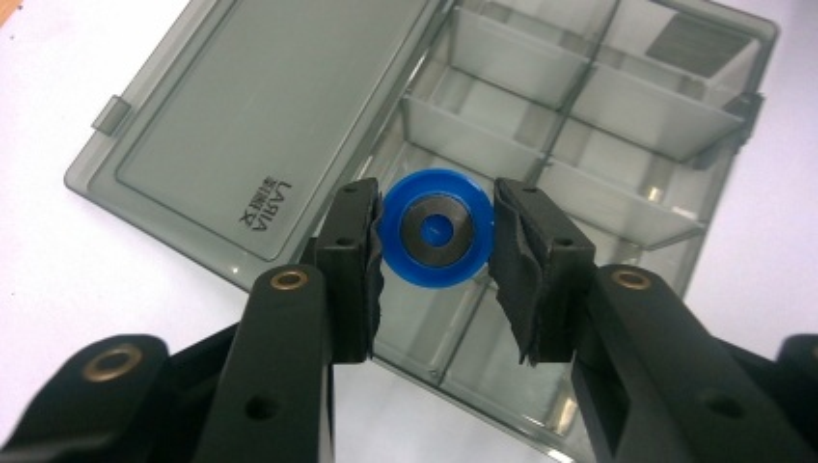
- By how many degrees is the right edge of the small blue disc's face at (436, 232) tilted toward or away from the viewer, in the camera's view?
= 3 degrees away from the viewer
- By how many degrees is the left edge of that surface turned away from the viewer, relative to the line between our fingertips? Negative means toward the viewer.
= 0
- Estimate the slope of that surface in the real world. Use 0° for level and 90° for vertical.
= 19 degrees
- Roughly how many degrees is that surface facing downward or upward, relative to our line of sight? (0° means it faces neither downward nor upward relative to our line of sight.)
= 5 degrees downward
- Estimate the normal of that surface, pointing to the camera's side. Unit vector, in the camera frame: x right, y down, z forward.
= [-0.01, 0.09, -1.00]
